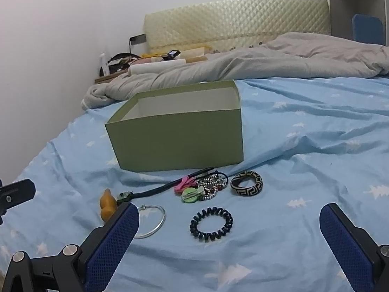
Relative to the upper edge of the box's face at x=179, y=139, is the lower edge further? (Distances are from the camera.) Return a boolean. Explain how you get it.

Normal (right, down, forward): [-0.12, 0.48, -0.87]
Result: true

